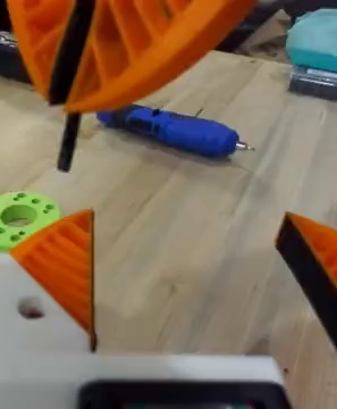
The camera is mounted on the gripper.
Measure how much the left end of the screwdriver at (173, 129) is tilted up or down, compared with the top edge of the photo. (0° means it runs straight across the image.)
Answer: 14° up.
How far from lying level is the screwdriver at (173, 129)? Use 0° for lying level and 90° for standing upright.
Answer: 2°.
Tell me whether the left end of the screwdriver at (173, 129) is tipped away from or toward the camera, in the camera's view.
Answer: Away.
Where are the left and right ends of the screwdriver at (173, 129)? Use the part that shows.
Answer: (97, 110) and (253, 150)
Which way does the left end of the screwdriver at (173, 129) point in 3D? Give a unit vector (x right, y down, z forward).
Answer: x=-0.91, y=-0.32, z=0.27
